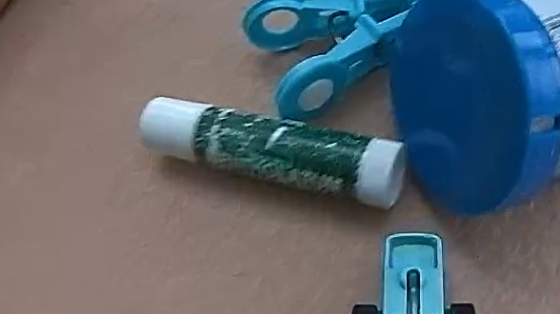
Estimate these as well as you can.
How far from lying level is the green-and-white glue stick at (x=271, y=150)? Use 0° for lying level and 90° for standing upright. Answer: 0°
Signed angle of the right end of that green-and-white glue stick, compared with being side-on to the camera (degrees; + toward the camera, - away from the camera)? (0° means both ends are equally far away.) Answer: 26
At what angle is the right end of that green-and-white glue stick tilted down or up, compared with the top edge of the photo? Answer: 13° down
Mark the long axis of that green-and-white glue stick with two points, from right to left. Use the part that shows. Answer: (x=405, y=180) and (x=138, y=120)
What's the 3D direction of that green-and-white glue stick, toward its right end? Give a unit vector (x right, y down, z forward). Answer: x=0.89, y=0.20, z=-0.40
